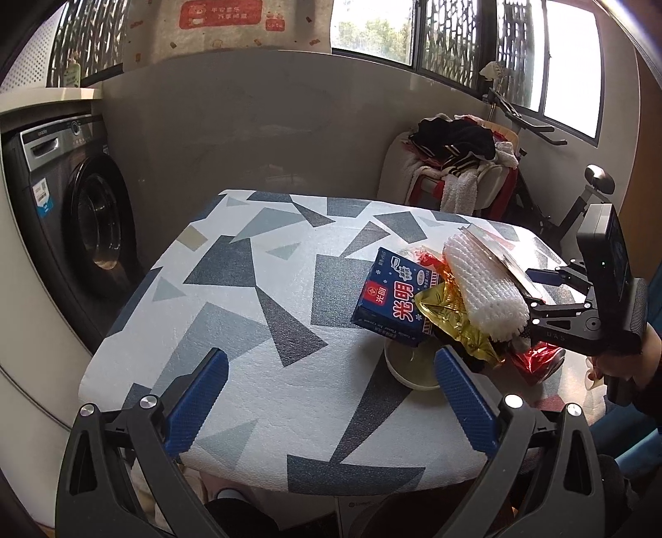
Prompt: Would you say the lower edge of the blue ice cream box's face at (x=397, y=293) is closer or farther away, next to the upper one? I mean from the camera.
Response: Closer.

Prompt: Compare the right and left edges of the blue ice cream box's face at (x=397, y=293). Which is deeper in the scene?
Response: The right edge.

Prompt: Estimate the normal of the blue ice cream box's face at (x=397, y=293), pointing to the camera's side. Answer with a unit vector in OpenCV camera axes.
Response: (0.18, -0.58, -0.80)

